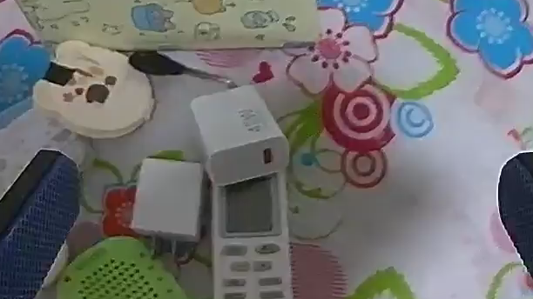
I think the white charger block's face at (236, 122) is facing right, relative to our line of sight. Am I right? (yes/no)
no
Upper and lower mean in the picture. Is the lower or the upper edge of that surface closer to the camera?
lower
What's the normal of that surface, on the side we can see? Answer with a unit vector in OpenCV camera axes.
(-0.10, -0.74, -0.66)
